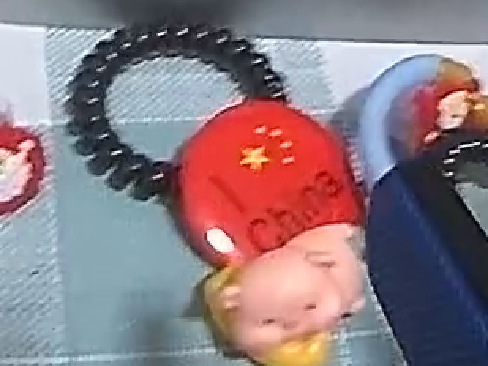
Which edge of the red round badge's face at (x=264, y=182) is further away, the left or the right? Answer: Right
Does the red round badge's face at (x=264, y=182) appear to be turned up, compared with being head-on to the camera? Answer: Yep
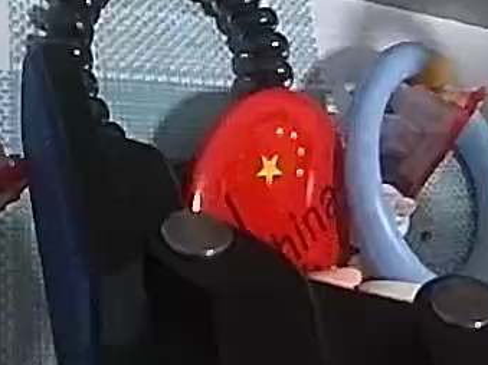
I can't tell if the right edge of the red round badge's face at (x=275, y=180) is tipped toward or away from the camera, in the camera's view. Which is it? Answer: Away
